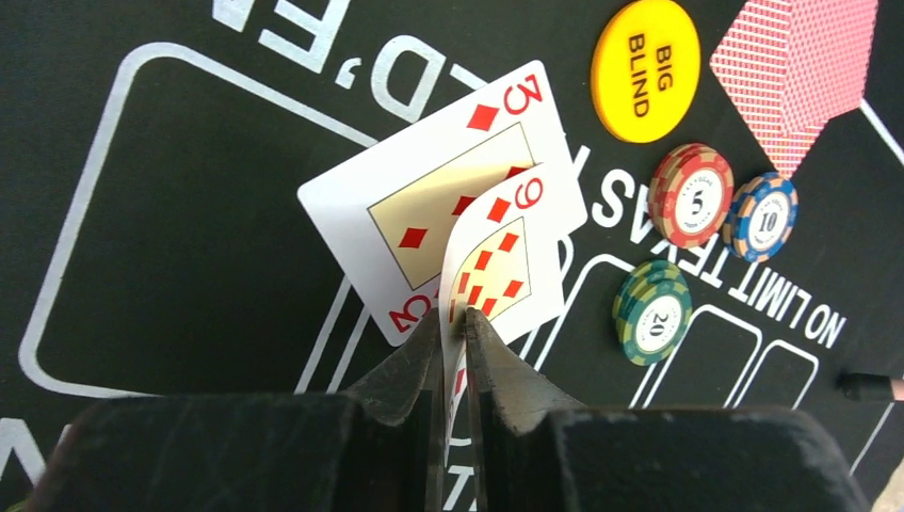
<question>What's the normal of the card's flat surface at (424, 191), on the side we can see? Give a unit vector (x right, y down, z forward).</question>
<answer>x=0.41, y=0.29, z=-0.86</answer>
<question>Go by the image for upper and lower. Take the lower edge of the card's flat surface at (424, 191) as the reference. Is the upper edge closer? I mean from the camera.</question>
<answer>yes</answer>
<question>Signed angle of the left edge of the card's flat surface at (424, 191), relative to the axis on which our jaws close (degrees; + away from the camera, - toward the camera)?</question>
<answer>-25</answer>
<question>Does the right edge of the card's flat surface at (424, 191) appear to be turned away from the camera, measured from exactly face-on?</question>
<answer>yes</answer>
